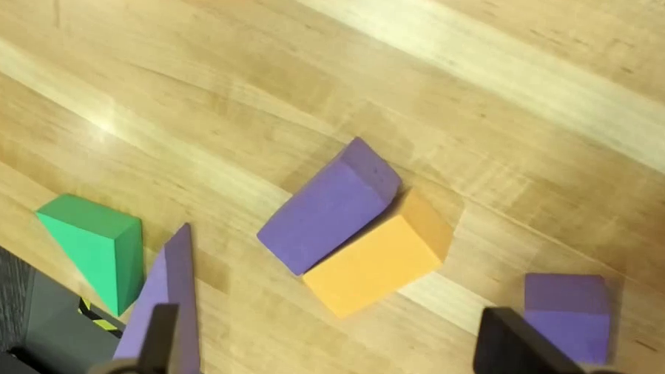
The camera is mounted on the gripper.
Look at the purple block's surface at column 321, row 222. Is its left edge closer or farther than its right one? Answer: farther
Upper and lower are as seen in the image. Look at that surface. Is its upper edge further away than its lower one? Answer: nope
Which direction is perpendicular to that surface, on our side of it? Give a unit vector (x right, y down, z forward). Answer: [-0.28, 0.37, -0.89]
